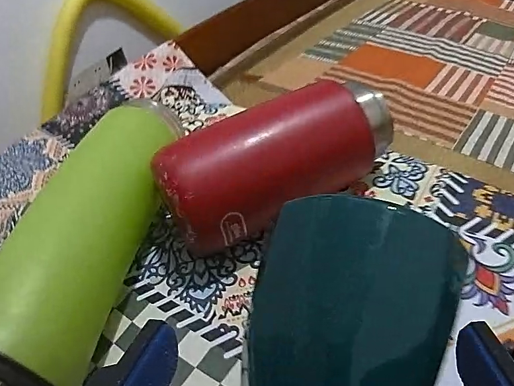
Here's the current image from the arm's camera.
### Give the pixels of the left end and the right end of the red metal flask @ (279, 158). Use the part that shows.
(171, 214) and (388, 105)

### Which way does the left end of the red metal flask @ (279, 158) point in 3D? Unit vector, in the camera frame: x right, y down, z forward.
(-0.86, 0.46, -0.21)

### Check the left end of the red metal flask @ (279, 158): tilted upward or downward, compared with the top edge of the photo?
down

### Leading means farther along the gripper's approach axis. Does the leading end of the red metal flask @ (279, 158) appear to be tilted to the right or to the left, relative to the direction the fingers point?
right

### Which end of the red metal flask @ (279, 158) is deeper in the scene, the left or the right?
right

